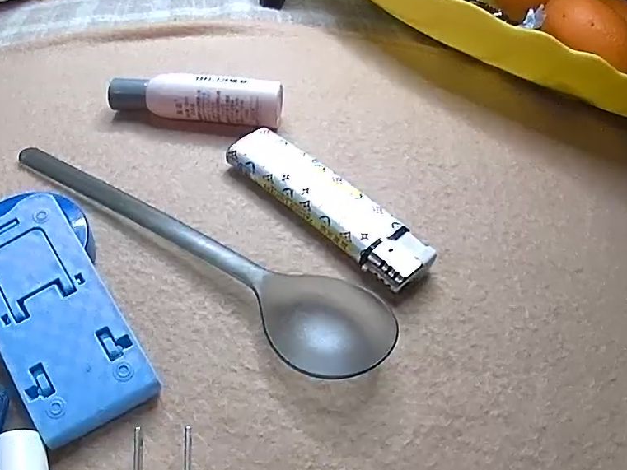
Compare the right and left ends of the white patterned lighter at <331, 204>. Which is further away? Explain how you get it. Ends: right <421, 279>; left <235, 137>
Axis, left to right (right, down, forward): [0.72, 0.59, -0.36]
Result: Left
